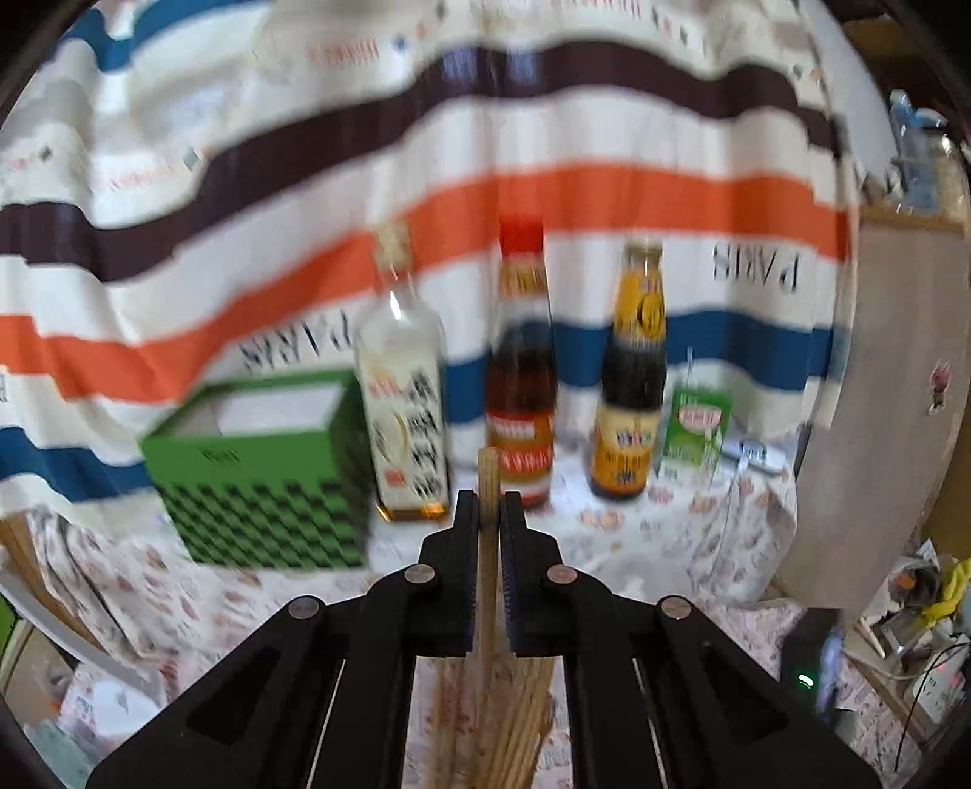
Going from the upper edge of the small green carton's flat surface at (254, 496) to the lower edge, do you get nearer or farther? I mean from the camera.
Farther
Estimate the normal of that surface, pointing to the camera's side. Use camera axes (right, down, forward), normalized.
(0.20, 0.38, -0.90)
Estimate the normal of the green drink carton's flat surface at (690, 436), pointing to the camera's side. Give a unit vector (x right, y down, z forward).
(-0.50, 0.30, -0.81)
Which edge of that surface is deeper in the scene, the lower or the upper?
The lower edge
